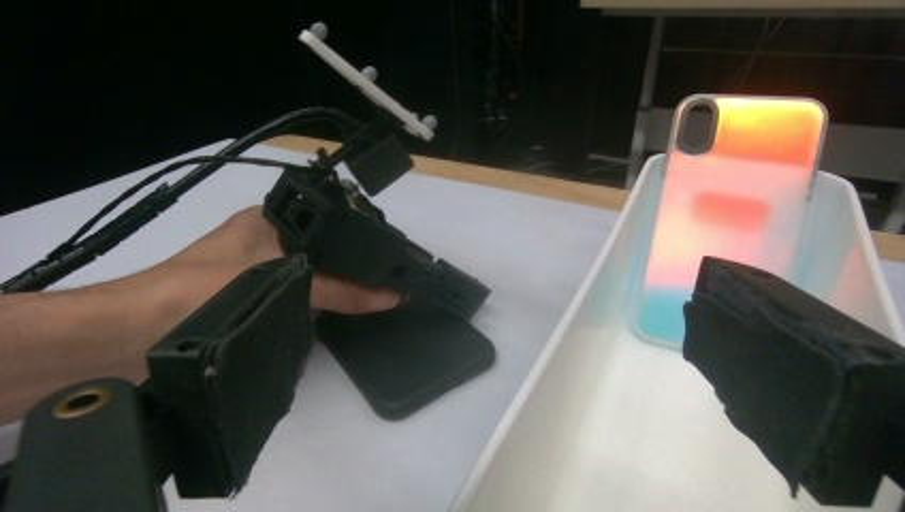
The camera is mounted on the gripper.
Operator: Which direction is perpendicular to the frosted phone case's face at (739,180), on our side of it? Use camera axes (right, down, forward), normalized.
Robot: x=-0.37, y=0.05, z=-0.93
